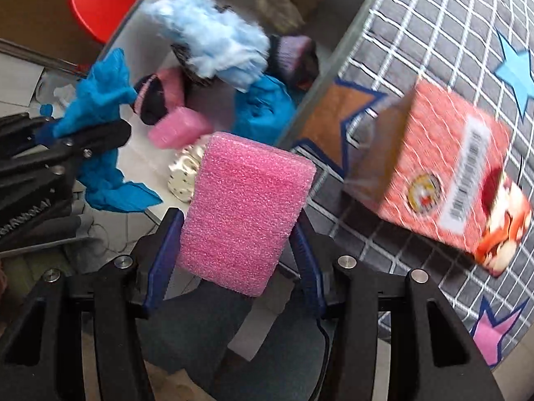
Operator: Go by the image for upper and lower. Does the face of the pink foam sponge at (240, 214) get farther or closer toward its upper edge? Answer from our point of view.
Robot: Closer.
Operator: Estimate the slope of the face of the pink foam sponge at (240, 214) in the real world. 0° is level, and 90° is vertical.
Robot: 7°.
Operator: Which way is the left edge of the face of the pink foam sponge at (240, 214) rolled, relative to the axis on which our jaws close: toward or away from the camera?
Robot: Away.
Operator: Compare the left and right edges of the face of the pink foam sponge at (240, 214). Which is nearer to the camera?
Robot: Right.
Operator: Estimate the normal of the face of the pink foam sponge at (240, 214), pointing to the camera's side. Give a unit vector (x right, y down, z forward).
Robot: (-0.08, 0.23, -0.97)
